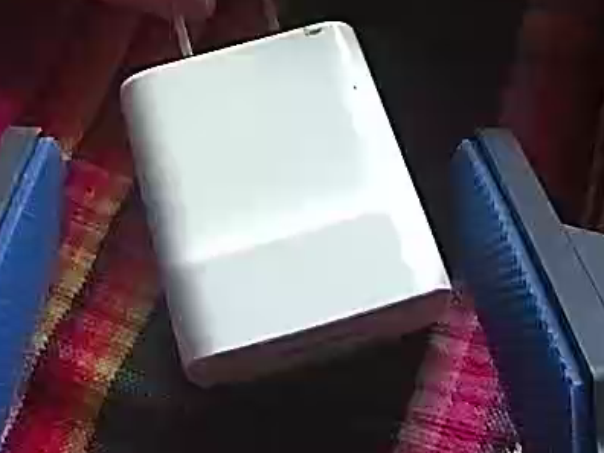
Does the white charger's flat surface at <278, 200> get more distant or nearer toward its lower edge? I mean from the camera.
Nearer

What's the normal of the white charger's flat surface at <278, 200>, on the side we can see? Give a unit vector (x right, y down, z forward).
[-0.02, -0.35, -0.94]

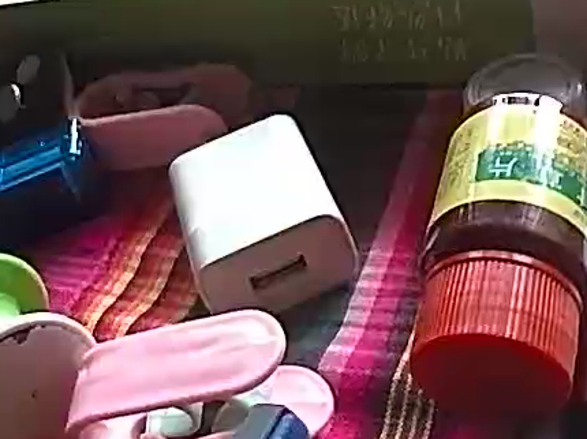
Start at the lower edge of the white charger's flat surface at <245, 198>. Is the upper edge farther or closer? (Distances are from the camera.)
Farther

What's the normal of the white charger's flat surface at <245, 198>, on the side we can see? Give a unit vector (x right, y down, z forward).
[-0.29, -0.70, -0.65]

